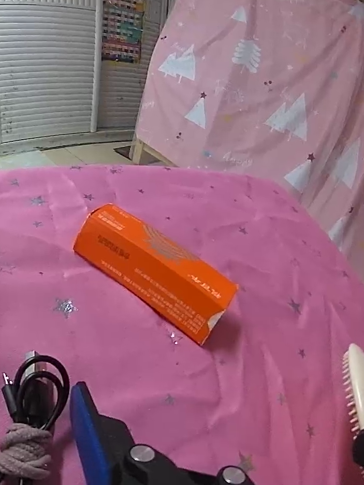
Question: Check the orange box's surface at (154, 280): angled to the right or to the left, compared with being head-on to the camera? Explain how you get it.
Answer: Normal (right, down, forward): x=-0.20, y=0.00, z=-0.98
Result: Left

